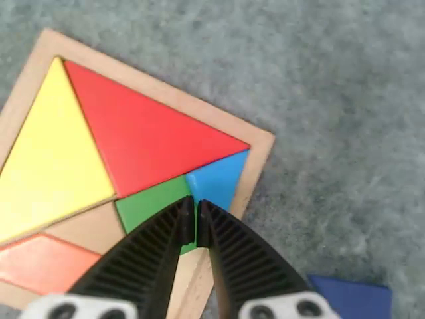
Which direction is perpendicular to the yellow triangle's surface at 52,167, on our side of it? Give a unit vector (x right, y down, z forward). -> x=0.13, y=0.00, z=-0.99
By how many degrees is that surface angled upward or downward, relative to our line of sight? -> Downward by 1°
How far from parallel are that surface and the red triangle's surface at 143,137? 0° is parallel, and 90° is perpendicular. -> 0°
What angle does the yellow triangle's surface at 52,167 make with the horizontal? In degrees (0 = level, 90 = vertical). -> 0°
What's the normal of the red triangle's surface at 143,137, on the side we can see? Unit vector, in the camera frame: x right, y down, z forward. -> x=0.13, y=0.00, z=-0.99
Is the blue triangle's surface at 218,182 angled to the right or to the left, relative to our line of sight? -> To the right
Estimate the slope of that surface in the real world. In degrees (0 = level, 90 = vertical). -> 4°
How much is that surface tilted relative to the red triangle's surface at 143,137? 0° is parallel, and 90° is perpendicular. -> 4°
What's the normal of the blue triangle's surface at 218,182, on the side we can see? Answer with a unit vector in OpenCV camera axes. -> x=0.18, y=-0.05, z=-0.98
